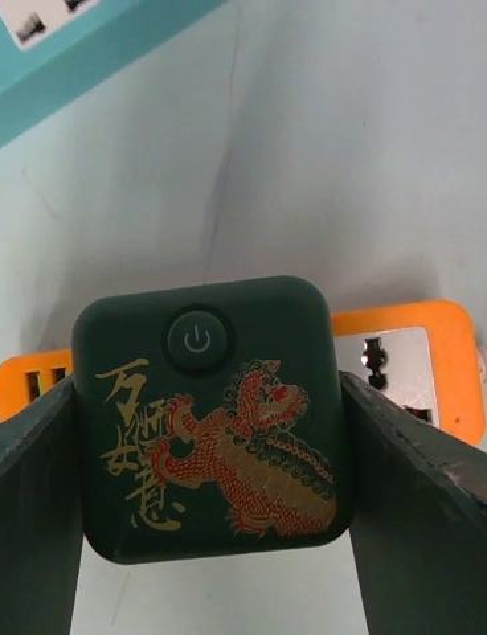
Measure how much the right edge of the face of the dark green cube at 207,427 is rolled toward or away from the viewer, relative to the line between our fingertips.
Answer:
2 degrees toward
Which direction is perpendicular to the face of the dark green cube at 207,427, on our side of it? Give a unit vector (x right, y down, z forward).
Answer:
x=0.01, y=-0.23, z=-0.97
